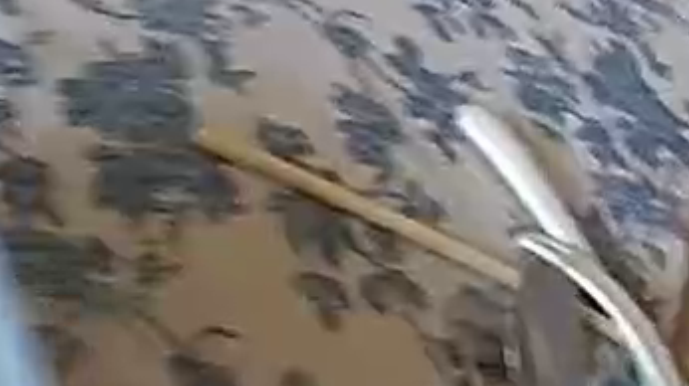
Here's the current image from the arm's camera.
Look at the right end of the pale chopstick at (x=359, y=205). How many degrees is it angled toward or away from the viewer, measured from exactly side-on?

17 deg away

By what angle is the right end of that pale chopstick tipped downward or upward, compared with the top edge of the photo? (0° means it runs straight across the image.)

24 deg down

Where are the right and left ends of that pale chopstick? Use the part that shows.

(x=517, y=279) and (x=198, y=134)

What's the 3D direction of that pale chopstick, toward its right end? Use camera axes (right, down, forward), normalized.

(0.89, 0.38, 0.27)

